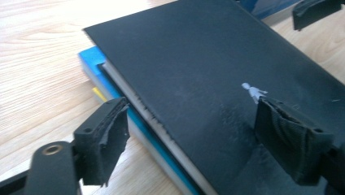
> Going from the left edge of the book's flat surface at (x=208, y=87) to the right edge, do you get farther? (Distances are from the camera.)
yes
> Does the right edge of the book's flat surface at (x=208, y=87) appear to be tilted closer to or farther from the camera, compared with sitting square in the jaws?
farther from the camera
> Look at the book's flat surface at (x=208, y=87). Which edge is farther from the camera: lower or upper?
the upper edge
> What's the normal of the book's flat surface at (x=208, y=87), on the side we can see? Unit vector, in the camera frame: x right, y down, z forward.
[0.20, -0.48, -0.85]
